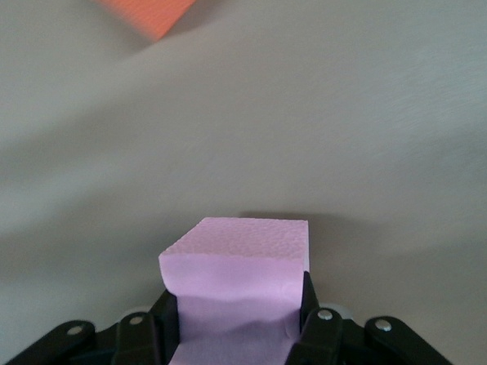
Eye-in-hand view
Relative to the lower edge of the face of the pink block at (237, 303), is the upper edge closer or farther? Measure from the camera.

Closer

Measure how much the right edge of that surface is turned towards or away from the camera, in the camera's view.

15 deg towards the camera

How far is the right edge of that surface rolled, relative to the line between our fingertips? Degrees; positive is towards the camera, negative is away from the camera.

9

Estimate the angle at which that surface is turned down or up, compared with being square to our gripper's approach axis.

2 deg down

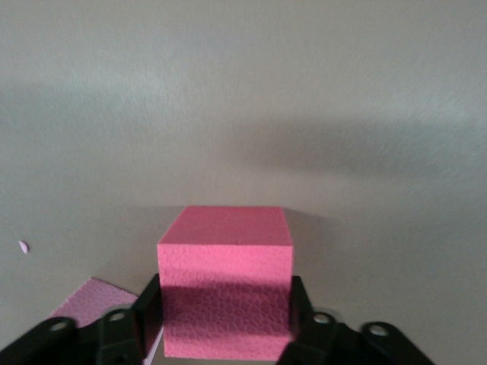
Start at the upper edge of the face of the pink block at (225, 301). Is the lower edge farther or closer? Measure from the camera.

Farther

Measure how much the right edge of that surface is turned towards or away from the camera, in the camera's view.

5 deg towards the camera

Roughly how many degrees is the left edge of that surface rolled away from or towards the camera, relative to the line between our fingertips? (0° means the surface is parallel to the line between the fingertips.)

1 deg away from the camera

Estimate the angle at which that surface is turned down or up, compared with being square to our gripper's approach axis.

3 deg down

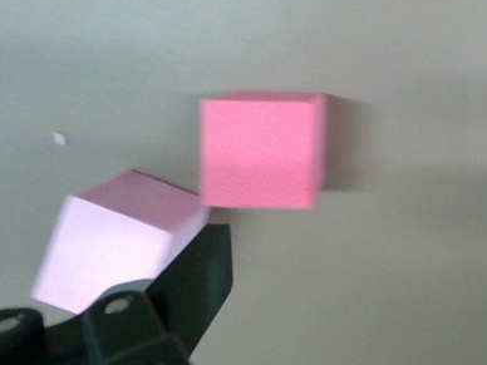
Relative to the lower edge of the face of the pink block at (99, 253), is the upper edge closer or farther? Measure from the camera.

Closer

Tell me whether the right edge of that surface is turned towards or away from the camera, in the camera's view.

Towards the camera

